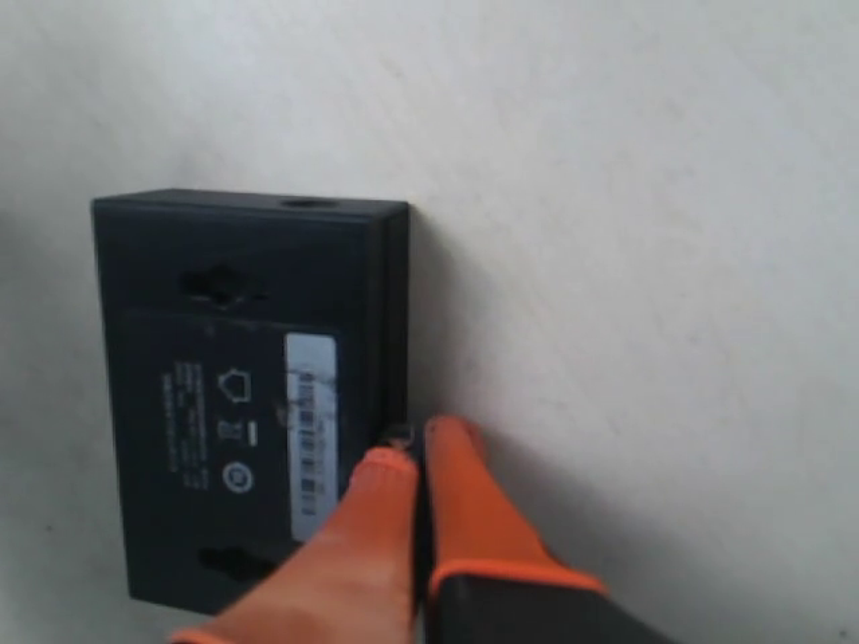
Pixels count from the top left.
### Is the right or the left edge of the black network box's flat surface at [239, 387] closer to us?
right

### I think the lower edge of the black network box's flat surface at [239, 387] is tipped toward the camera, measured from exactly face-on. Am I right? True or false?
false

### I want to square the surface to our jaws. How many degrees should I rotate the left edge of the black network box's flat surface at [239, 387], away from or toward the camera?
turn it 12 deg toward the camera

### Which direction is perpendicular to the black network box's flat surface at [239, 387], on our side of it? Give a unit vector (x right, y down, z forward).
(-0.19, 0.27, -0.94)

